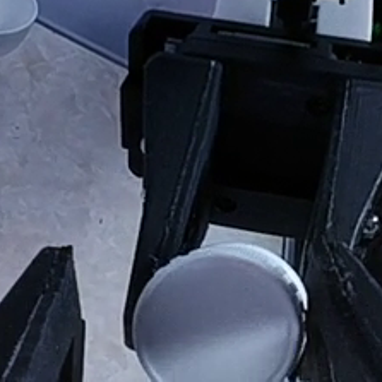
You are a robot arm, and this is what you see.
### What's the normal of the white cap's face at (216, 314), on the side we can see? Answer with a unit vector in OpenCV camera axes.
[-0.15, 0.08, -0.99]

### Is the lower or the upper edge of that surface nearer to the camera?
upper

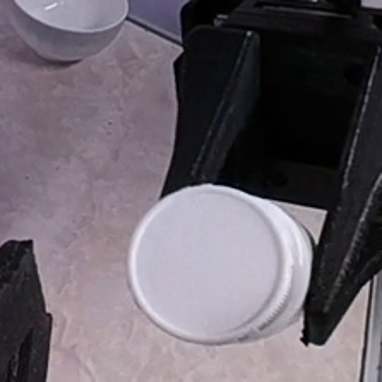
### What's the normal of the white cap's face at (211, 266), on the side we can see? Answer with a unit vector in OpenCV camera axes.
[-0.26, -0.18, -0.95]

